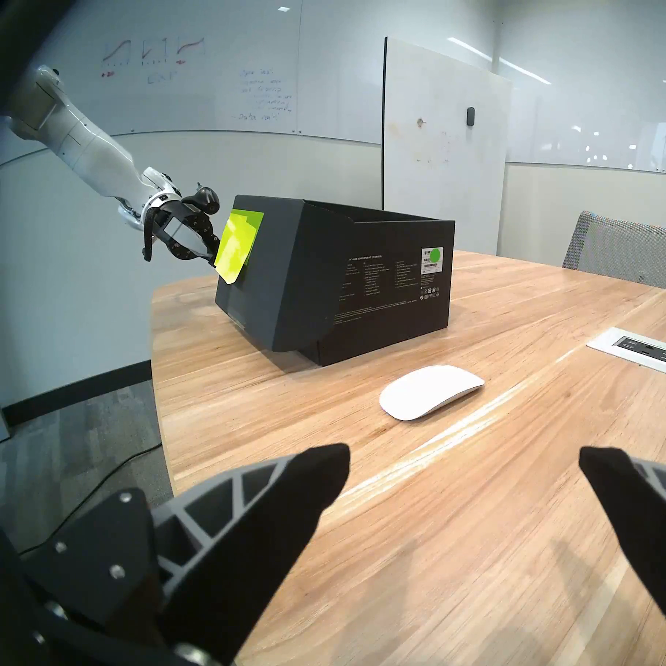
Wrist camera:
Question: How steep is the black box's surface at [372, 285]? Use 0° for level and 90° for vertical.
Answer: 89 degrees

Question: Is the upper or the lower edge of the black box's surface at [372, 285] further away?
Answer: lower

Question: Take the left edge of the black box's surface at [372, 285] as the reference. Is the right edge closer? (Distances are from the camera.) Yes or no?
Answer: no

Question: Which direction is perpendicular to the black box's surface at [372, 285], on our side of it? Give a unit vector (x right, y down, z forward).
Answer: x=0.49, y=0.26, z=-0.83

